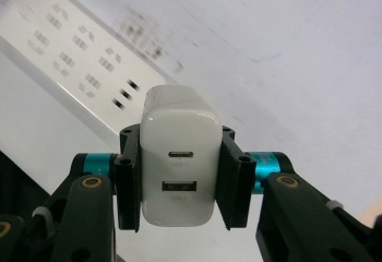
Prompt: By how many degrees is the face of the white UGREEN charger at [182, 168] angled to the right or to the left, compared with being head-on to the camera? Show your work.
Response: Normal (right, down, forward): [0.16, 0.30, -0.94]
Result: 8° right

